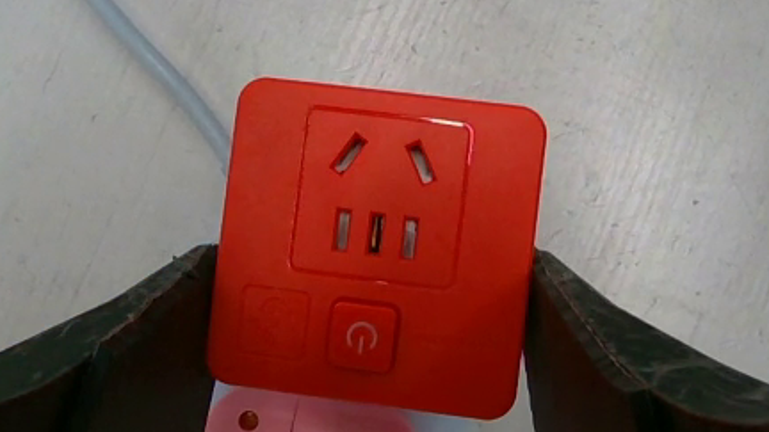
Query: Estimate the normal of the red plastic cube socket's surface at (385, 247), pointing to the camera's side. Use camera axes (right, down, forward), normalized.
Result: (-0.05, -0.01, -1.00)
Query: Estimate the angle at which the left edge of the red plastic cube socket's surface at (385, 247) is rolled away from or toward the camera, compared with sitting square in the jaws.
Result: Away by 1 degree.
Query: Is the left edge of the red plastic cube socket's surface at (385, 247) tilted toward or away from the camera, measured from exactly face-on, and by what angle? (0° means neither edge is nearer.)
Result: Away by 3 degrees.
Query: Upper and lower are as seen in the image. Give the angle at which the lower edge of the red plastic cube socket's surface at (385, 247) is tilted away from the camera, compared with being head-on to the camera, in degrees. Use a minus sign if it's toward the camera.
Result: 2
